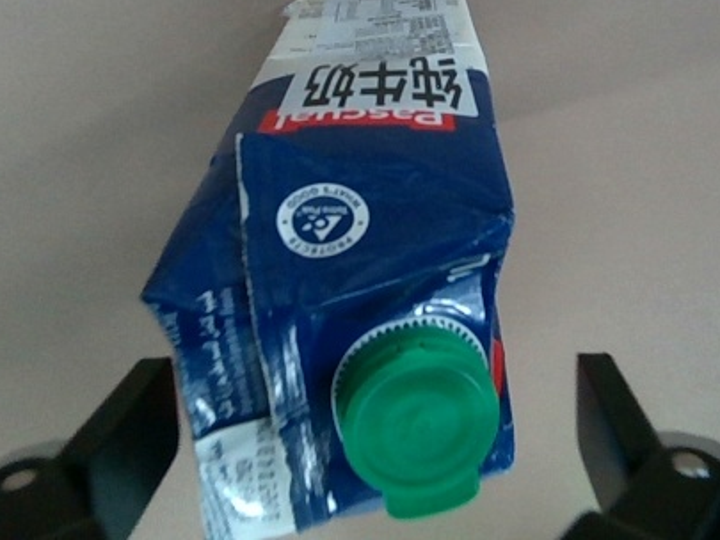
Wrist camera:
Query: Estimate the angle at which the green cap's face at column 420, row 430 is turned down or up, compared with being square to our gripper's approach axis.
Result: Down by 8 deg.
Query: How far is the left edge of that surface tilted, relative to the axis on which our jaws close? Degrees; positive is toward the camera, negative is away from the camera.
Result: 7
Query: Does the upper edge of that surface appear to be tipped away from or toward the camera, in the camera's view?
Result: Toward.
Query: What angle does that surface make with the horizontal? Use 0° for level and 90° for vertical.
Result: 13 deg.
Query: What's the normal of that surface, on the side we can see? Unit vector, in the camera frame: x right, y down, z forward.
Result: x=0.05, y=0.45, z=-0.89
